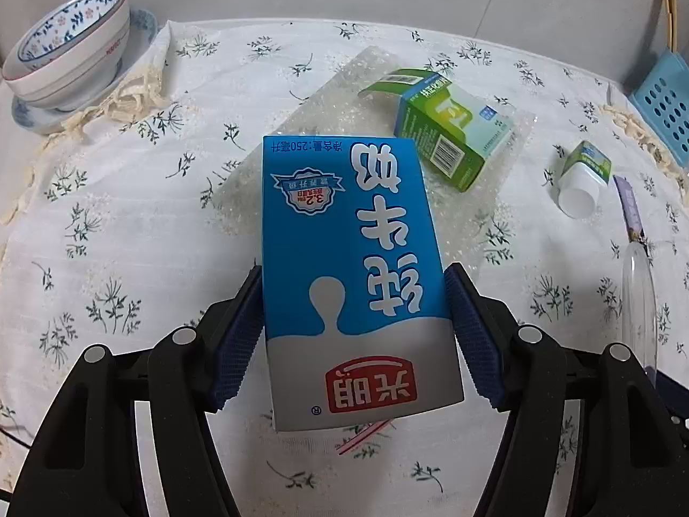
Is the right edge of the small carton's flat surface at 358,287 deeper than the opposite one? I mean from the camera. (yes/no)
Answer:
yes
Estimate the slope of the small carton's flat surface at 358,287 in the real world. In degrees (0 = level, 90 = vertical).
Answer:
4 degrees
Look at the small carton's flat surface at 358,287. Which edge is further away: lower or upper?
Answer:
the upper edge
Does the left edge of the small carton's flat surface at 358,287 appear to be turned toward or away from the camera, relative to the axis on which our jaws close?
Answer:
toward
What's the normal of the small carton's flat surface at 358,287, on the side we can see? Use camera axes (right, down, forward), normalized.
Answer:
(0.13, -0.26, -0.96)
